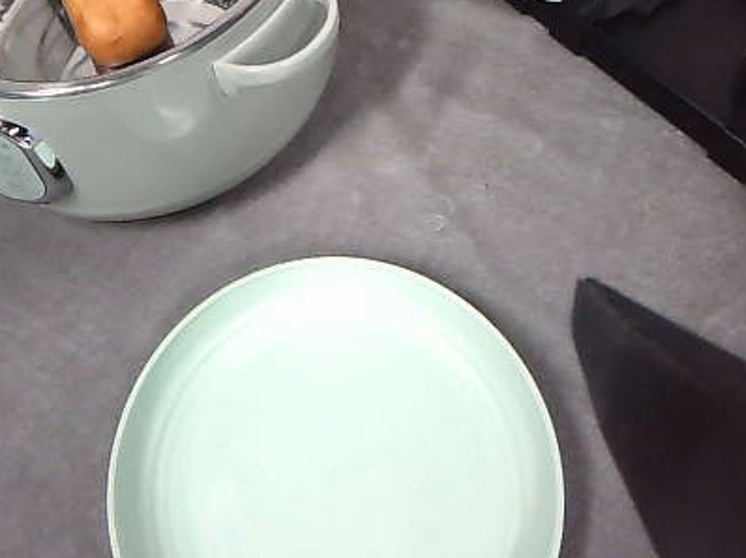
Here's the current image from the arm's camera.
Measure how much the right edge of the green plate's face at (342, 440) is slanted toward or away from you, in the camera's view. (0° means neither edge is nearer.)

toward by 6 degrees

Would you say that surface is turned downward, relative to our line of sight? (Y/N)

N

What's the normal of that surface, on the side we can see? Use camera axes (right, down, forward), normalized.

[-0.06, -0.40, -0.91]

